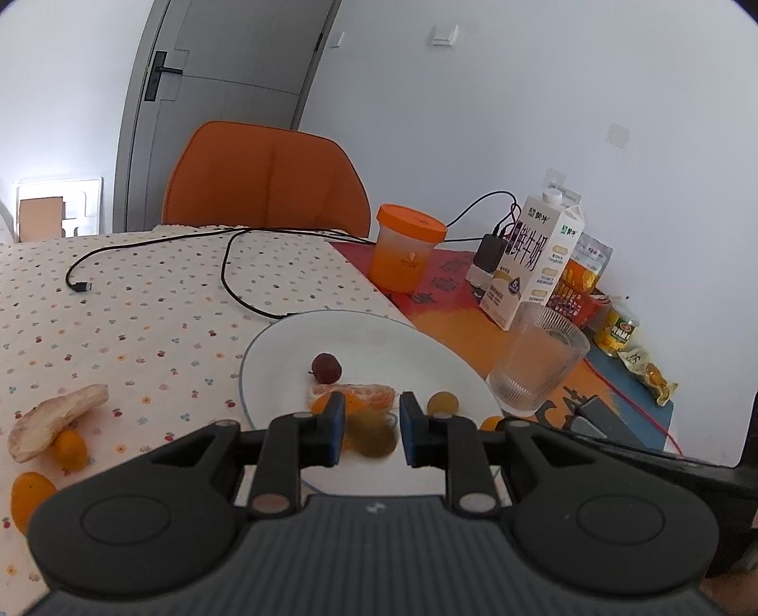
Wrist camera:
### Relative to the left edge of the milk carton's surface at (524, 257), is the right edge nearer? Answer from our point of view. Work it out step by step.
Normal (right, down, forward): x=-0.88, y=-0.06, z=-0.47
Result: Yes

